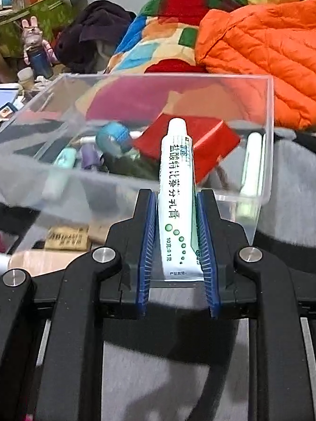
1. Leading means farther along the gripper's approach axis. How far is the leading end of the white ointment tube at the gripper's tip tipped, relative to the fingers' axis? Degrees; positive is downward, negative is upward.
-33
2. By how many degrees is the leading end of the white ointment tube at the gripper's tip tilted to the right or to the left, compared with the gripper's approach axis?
Right by 1°.
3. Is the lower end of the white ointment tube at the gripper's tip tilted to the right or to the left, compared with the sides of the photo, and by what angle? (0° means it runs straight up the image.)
0°.
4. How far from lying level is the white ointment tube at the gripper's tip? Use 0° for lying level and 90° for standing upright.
13°.
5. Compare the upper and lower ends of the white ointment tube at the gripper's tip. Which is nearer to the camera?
Lower.
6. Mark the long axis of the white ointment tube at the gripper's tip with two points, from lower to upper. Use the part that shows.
<177, 281> and <176, 118>
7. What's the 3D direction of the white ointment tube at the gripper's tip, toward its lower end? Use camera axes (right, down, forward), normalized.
(-0.03, 0.90, -0.43)
